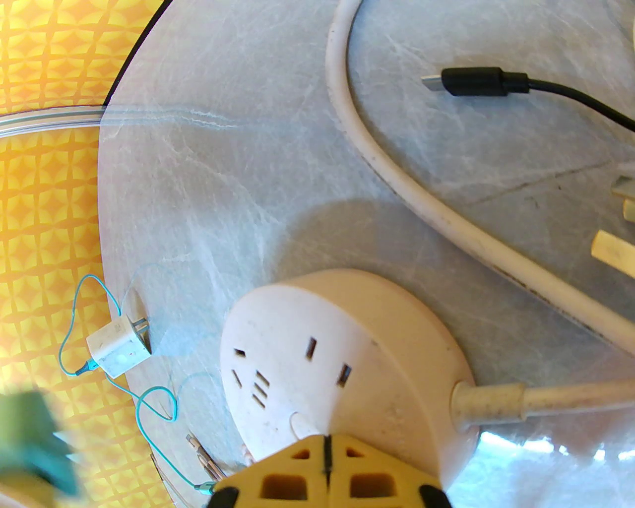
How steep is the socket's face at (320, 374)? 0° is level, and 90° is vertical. 1°
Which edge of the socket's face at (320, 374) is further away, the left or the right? the left edge
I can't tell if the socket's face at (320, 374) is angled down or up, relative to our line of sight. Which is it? down
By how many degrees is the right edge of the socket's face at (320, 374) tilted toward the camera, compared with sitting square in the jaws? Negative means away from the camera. 43
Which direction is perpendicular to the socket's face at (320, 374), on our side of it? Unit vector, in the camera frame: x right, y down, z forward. x=-0.69, y=0.10, z=-0.72
